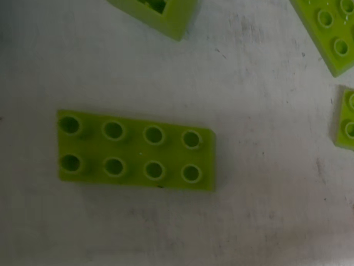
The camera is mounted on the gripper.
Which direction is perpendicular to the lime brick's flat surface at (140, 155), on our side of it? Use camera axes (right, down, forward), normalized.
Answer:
(-0.30, -0.22, -0.93)
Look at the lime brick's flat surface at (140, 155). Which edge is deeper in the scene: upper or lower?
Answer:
upper
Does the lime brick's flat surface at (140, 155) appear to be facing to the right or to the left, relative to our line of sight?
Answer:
left
